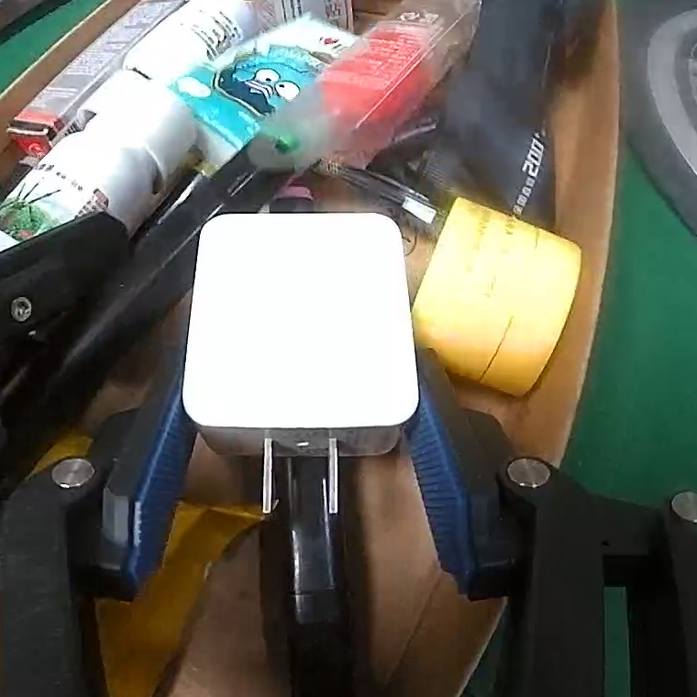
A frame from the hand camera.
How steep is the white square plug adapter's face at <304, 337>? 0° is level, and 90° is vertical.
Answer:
7°
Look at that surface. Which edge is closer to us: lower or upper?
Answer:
The lower edge
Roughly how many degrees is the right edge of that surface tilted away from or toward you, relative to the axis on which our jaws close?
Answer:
2° toward me
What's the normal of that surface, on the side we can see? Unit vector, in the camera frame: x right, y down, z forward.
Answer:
(0.04, -0.42, -0.91)
